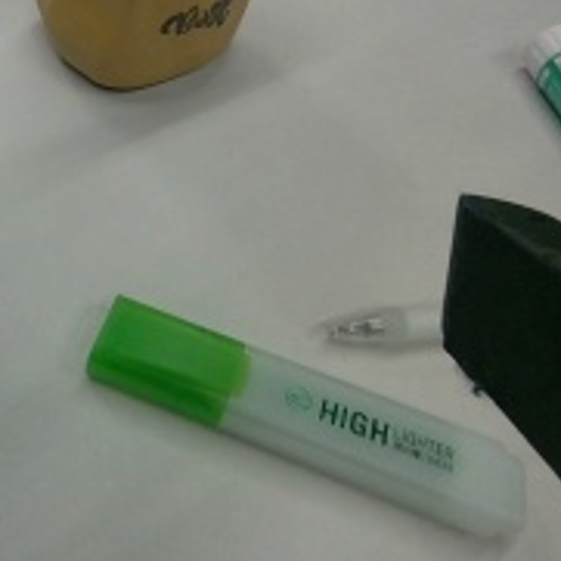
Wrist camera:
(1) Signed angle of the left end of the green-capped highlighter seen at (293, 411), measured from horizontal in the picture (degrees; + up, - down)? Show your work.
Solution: Ends: left (97, 332); right (527, 505)
Result: 22
